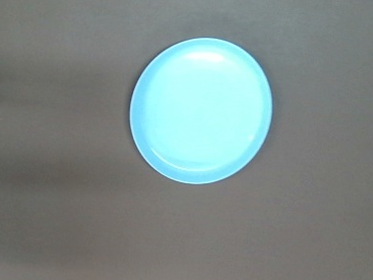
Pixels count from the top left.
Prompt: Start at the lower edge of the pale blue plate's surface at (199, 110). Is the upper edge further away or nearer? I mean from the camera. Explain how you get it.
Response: Normal (right, down, forward): (0.07, 0.25, -0.96)
Result: Nearer.

